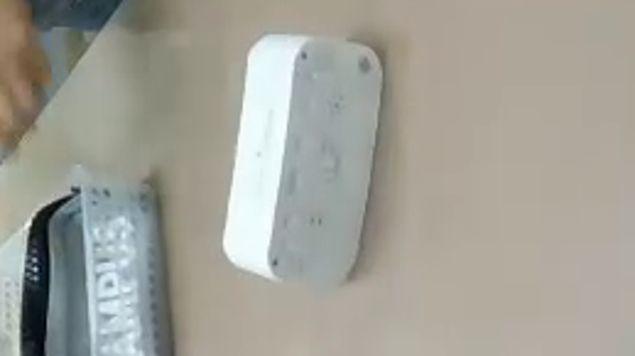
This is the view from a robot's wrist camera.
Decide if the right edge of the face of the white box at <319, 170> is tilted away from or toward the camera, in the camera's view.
Away
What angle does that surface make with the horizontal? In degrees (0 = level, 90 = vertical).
87 degrees
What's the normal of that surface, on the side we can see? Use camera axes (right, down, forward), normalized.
(0.64, 0.14, -0.76)
